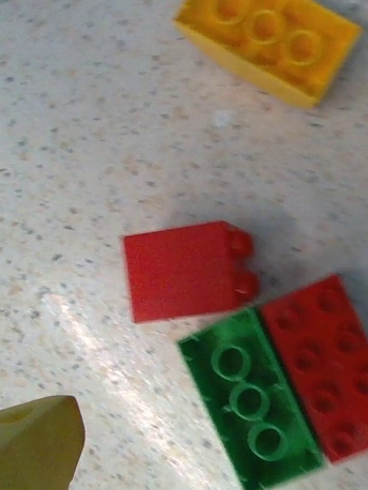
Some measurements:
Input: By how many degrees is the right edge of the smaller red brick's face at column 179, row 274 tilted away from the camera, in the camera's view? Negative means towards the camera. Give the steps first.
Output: Normal (right, down, forward): (-0.30, -0.05, -0.95)
Result: -18
